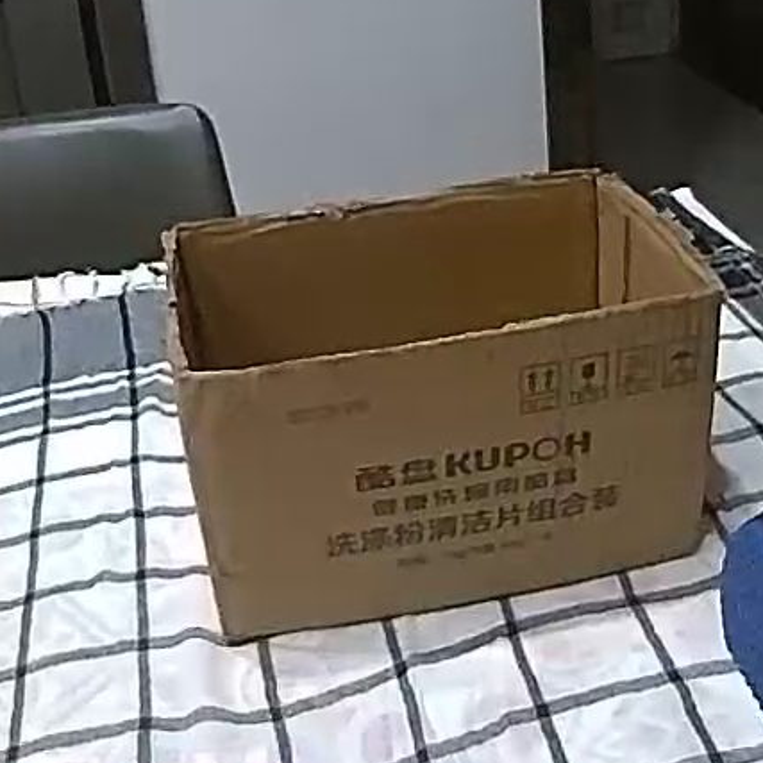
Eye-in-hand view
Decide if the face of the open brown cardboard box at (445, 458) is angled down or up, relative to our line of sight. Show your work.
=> Normal (right, down, forward): [0.17, 0.54, -0.82]
Result: down
